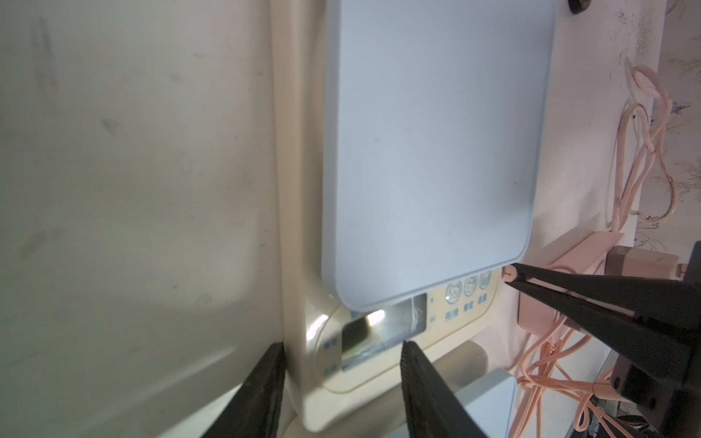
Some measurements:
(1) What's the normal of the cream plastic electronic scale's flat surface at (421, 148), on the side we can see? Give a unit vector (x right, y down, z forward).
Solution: [0.53, 0.15, -0.84]
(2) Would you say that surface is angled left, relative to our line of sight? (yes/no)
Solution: no
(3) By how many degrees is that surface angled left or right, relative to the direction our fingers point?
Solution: 32 degrees right
